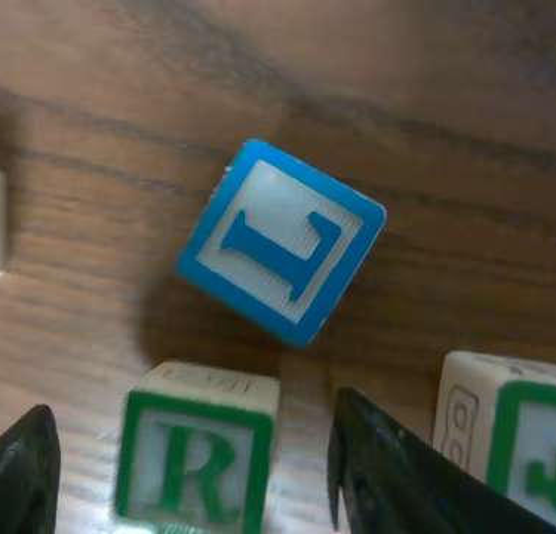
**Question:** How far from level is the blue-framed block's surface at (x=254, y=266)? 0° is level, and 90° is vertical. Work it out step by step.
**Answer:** Normal (right, down, forward): x=0.00, y=-0.04, z=-1.00
Up: x=-0.02, y=-0.03, z=-1.00
Result: 1 degree.

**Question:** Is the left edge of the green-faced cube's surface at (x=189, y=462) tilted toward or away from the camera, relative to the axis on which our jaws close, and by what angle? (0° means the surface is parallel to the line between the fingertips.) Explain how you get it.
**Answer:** Normal (right, down, forward): x=-0.01, y=-0.02, z=-1.00
Line between the fingertips: x=0.98, y=0.01, z=0.19
Result: Away by 12 degrees.

